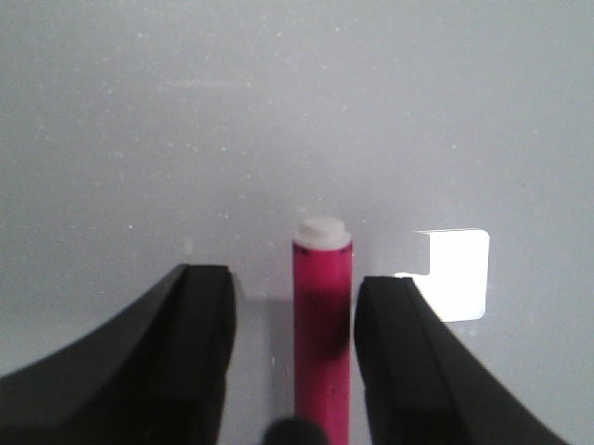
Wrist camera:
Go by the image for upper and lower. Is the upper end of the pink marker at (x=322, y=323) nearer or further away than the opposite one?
nearer
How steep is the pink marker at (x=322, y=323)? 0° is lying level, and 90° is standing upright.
0°
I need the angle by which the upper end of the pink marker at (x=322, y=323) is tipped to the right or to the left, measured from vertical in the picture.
0°
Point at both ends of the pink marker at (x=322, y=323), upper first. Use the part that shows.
(x=322, y=217) and (x=321, y=444)
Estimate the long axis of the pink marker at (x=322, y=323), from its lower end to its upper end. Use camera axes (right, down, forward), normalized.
[0.00, -0.97, -0.24]
